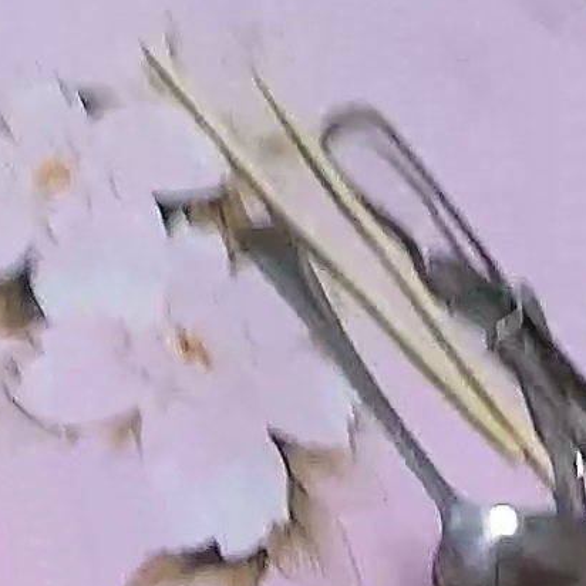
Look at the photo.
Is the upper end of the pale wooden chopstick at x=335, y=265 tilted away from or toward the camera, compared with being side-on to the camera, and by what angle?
Away by 27 degrees
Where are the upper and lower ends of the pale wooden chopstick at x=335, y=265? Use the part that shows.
x=142, y=50 and x=533, y=473
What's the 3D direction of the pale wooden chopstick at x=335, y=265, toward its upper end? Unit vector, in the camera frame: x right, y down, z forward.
x=-0.59, y=-0.69, z=0.41
